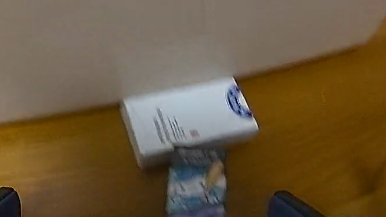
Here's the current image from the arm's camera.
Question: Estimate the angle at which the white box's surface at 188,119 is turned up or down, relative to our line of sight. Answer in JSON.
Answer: {"direction": "up", "degrees": 32}

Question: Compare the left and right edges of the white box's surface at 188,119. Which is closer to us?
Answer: The left edge

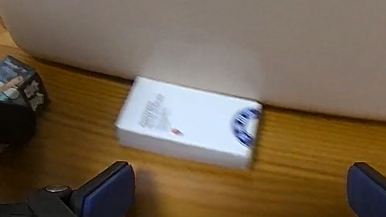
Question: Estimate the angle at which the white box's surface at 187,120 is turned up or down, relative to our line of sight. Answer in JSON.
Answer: {"direction": "up", "degrees": 36}

